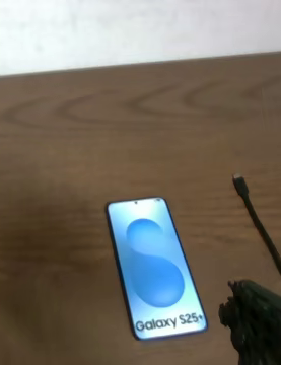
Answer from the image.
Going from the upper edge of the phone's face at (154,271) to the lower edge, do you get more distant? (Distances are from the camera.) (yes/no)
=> no
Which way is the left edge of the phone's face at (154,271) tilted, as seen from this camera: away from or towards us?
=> towards
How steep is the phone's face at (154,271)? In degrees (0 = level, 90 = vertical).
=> 2°
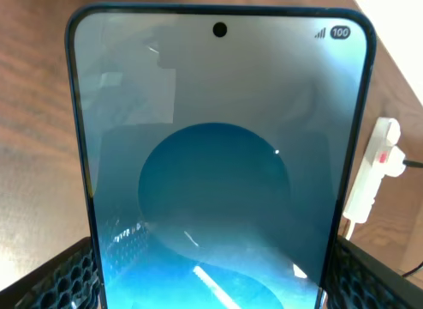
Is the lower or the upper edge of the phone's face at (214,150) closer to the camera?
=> upper
